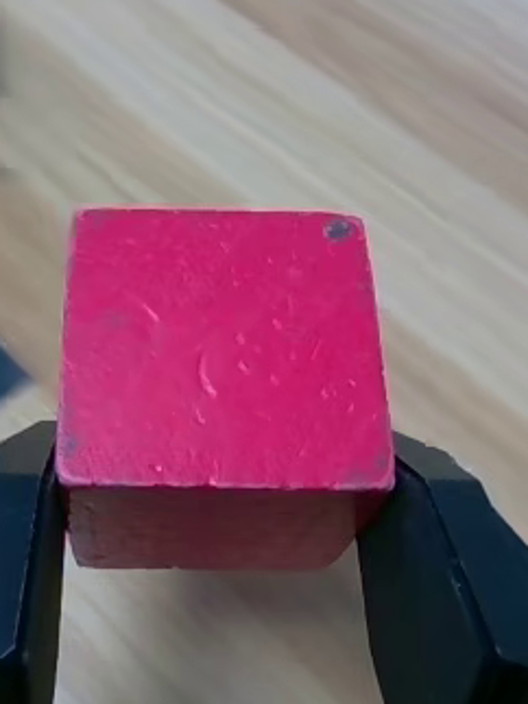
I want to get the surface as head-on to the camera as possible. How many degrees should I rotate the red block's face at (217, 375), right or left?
Turn it left by 6 deg.
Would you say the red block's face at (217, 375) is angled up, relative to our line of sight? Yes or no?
Yes.
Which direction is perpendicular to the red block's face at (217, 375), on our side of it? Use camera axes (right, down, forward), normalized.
[0.14, -0.47, -0.87]
